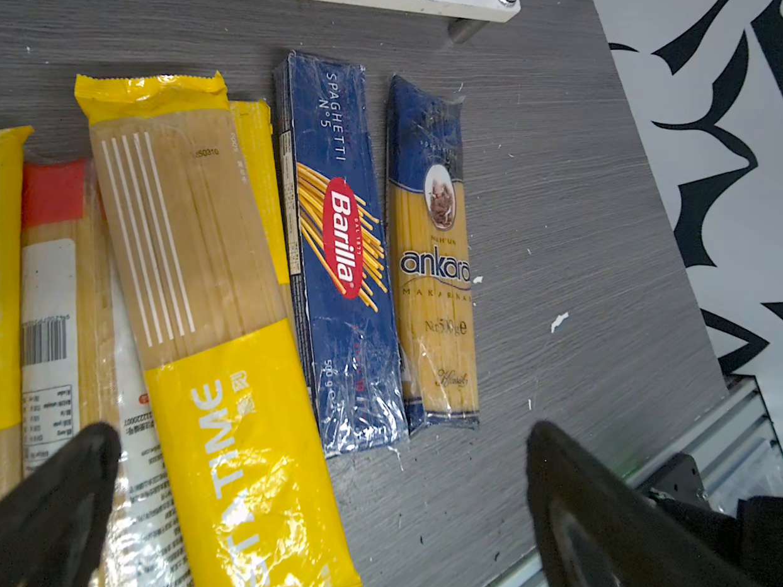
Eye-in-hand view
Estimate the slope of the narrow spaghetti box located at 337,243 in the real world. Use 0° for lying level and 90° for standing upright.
0 deg
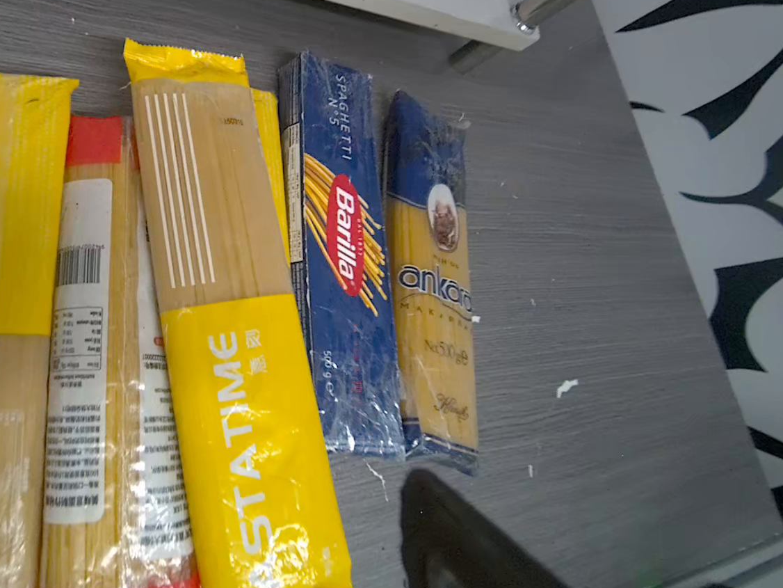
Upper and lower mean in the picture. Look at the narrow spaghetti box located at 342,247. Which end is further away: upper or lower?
the upper end
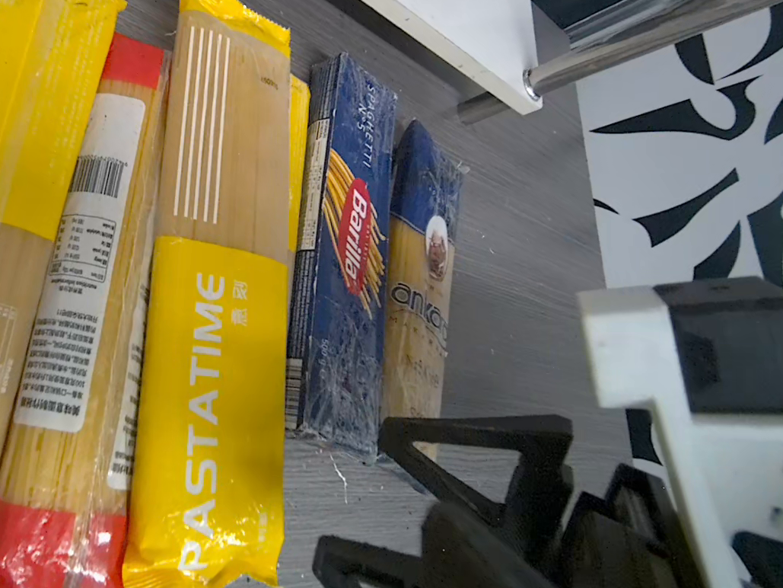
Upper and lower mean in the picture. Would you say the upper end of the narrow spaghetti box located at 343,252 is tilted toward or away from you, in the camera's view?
away from me
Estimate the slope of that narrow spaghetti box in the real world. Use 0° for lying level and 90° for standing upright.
0 deg
